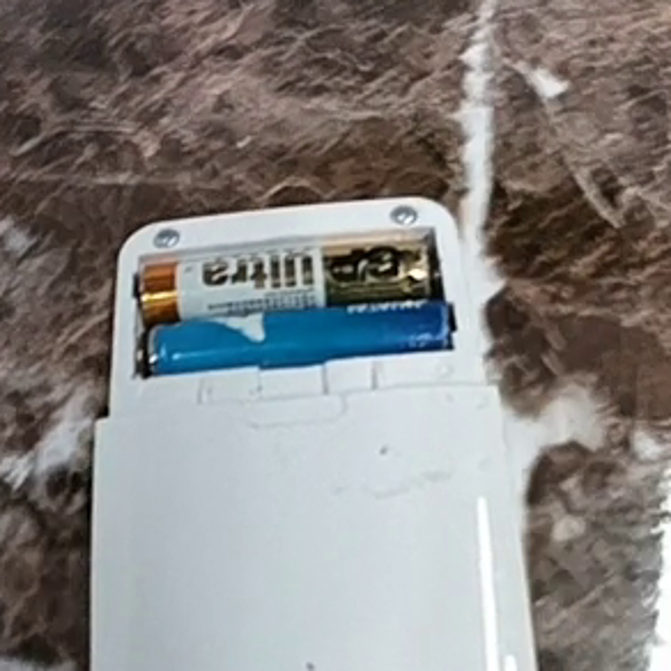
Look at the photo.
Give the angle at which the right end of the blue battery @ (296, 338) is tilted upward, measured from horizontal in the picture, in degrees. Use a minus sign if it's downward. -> 5
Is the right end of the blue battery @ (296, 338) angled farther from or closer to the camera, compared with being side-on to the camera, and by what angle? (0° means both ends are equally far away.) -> closer by 3 deg
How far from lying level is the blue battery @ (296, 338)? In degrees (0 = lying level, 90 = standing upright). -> 1 deg
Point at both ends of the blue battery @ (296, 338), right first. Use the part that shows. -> (450, 326) and (144, 354)
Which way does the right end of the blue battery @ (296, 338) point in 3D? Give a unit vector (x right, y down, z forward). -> x=1.00, y=-0.08, z=0.01
